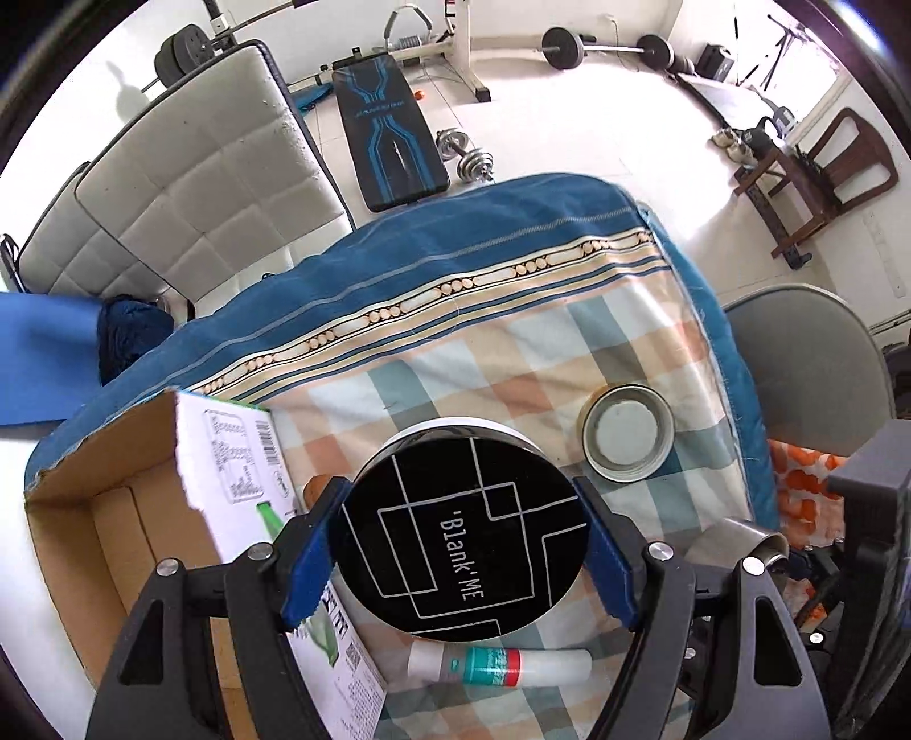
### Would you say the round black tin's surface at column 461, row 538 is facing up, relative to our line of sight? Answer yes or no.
no

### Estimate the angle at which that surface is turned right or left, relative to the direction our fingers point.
1 degree left

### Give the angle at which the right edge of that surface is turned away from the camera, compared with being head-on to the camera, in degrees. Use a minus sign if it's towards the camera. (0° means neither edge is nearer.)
1

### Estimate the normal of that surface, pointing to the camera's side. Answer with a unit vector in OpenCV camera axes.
[0.00, 0.09, -1.00]

